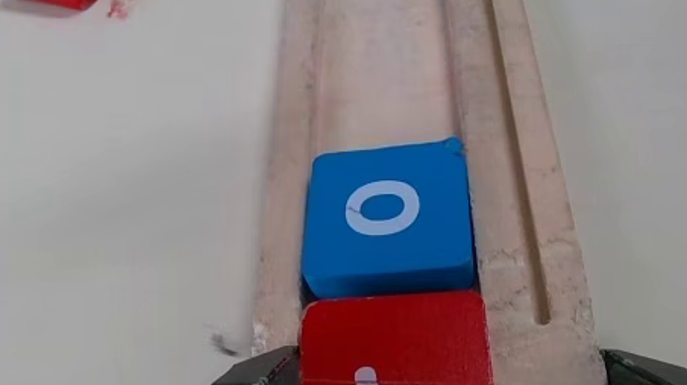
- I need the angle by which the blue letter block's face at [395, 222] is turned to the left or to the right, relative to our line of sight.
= To the left by 10°
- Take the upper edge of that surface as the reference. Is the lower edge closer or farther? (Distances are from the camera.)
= Closer
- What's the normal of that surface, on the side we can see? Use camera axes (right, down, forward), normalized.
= [-0.20, -0.68, -0.71]
